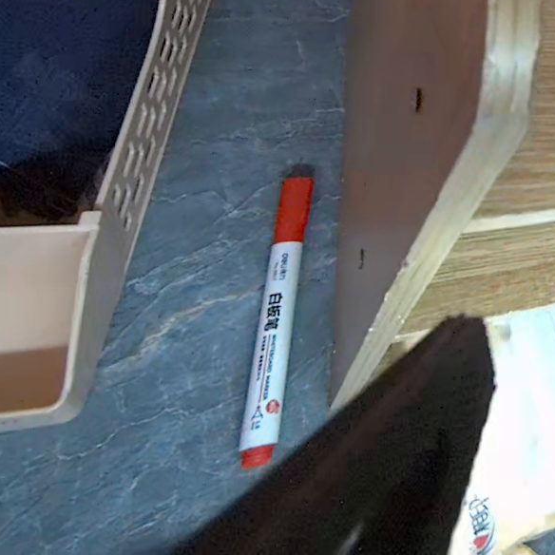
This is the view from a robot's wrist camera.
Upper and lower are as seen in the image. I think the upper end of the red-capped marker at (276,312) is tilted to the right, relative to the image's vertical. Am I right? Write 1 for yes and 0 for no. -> 1
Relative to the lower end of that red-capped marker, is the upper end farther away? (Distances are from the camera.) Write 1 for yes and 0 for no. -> 1
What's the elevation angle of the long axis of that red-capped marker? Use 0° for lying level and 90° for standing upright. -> 1°
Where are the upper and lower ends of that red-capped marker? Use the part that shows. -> (296,176) and (254,468)
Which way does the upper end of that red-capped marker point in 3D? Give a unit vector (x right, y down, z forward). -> (0.02, -0.97, 0.24)
